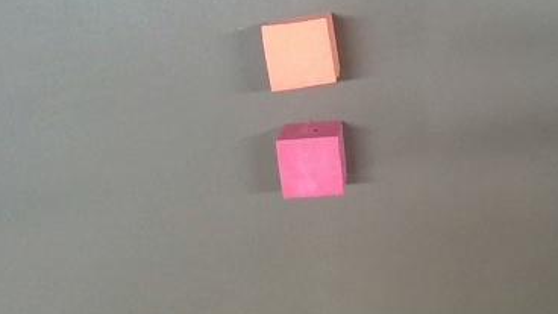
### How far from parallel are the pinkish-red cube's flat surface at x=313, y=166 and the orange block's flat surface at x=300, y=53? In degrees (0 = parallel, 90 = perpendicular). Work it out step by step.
Normal (right, down, forward): (-0.16, 0.29, -0.94)
Other normal: (-0.13, 0.32, -0.94)
Result: 3°

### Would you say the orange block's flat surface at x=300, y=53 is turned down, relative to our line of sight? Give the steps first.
Normal (right, down, forward): (-0.13, 0.32, -0.94)
Result: yes

